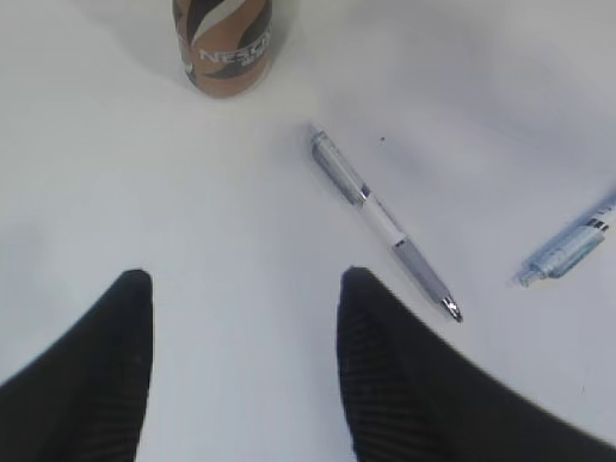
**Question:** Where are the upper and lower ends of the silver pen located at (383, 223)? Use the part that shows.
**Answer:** (311, 136) and (463, 319)

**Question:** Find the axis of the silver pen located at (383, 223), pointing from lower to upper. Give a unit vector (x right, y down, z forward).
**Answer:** [-0.61, -0.79, 0.08]

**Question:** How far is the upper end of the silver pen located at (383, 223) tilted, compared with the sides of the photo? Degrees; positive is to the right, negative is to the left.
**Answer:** -40

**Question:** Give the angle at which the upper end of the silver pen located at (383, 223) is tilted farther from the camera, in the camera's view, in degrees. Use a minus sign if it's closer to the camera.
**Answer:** 1

